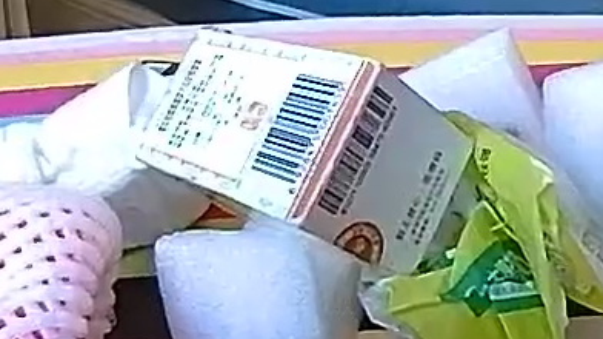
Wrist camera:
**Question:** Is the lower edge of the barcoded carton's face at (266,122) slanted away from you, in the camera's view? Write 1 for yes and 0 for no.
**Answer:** 0

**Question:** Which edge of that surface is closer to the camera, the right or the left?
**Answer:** the right edge

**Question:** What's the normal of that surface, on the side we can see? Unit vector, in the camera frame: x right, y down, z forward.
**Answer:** (-0.67, -0.39, -0.64)

